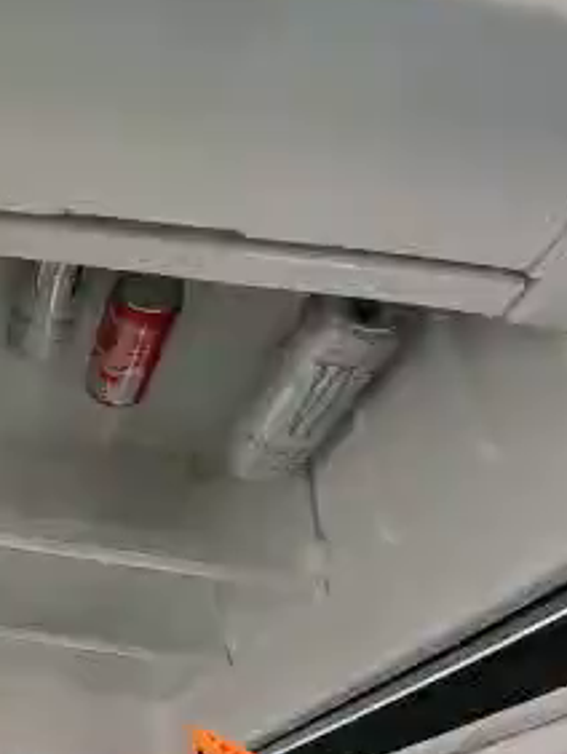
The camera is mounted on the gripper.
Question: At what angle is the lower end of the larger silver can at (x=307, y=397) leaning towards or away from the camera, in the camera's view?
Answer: Away by 37 deg

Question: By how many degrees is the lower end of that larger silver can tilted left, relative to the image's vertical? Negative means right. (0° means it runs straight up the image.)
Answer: 37

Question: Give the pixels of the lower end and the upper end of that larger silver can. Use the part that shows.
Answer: (x=244, y=480) and (x=378, y=301)

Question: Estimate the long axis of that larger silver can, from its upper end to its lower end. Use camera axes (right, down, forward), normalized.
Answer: (-0.41, 0.70, 0.59)

